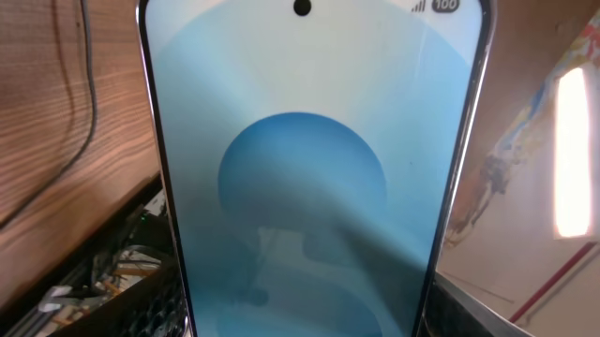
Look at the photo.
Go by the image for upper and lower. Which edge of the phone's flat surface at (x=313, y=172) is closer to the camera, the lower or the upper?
Upper.
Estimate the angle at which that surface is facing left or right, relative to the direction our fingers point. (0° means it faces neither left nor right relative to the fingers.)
4 deg left.
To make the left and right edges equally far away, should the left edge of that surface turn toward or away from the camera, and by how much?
Turn it 2 deg toward the camera.
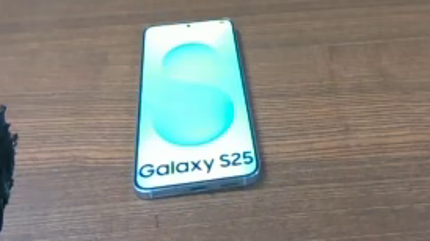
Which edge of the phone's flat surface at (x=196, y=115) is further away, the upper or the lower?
Upper.
